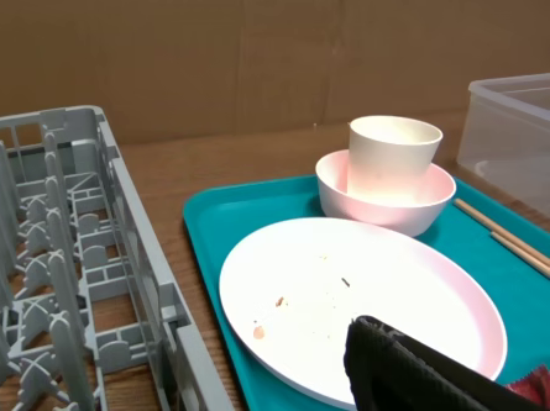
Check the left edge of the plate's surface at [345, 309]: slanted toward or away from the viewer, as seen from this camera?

Toward.

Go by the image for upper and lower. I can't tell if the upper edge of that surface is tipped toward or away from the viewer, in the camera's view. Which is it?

Away.

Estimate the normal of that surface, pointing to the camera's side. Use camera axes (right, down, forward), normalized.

(0.08, -0.82, -0.56)

